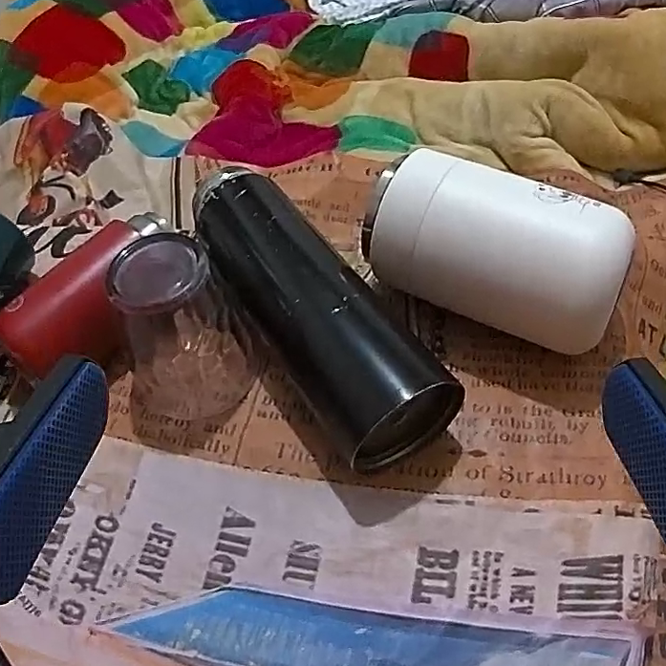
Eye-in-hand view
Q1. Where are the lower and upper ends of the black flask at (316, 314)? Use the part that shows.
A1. (426, 446) and (210, 178)

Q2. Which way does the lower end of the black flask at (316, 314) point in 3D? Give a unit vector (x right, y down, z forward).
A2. (0.52, 0.65, -0.56)

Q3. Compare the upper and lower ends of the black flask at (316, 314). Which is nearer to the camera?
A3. The lower end

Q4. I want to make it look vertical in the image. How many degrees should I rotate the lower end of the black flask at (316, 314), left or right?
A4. Turn it left by 39 degrees

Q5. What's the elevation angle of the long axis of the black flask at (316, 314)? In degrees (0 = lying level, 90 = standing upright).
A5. 0 degrees

